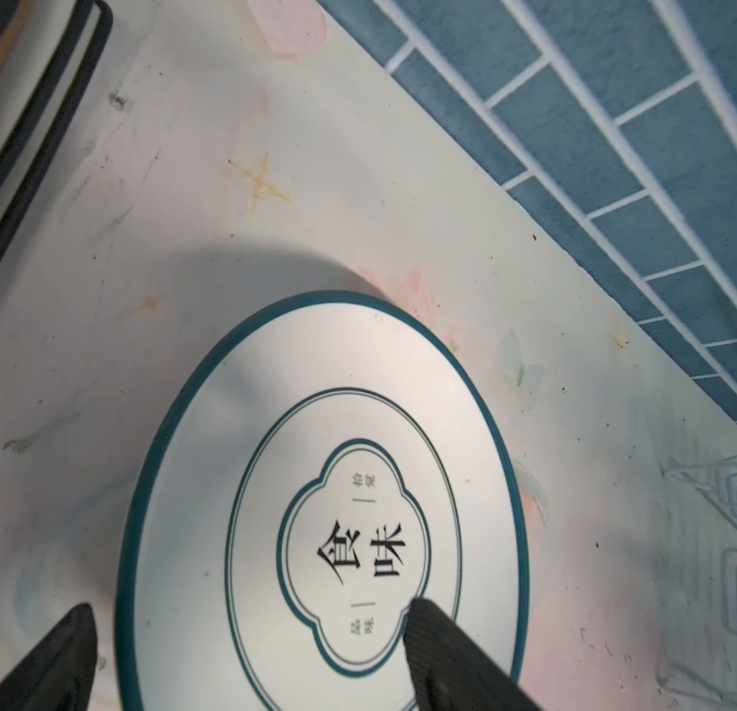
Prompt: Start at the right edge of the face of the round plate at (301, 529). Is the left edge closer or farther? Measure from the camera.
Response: closer

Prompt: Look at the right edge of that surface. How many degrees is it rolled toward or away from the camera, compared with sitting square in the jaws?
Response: 29 deg away

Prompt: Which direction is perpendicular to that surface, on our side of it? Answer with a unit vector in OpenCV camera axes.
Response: (0.71, -0.19, -0.68)

